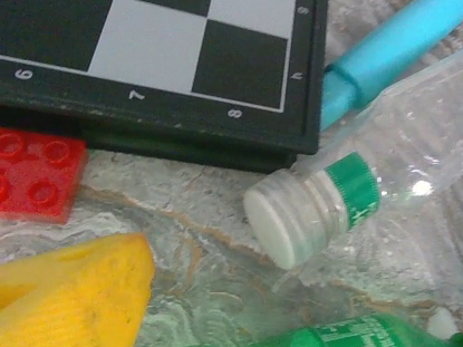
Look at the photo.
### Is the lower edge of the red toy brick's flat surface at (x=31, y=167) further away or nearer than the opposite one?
Nearer

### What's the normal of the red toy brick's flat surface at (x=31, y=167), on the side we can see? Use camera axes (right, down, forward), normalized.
[0.20, -0.25, -0.95]

